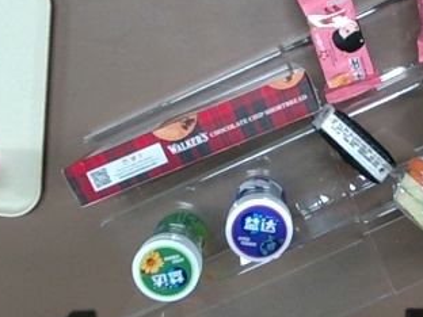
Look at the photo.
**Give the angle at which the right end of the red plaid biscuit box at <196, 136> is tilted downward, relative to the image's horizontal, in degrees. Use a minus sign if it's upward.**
-23

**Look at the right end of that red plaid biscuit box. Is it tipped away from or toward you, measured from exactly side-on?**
toward

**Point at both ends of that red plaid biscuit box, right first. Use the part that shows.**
<313, 88> and <71, 189>

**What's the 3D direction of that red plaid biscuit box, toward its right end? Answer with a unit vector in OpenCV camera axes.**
[0.91, -0.38, -0.19]

